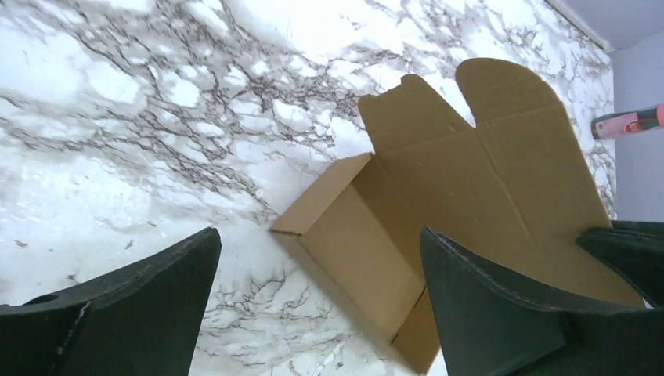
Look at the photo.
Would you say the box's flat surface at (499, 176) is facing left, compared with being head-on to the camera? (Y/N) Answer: Y
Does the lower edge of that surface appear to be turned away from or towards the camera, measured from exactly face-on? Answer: away
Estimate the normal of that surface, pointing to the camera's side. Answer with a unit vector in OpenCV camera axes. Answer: [-0.63, 0.54, -0.55]
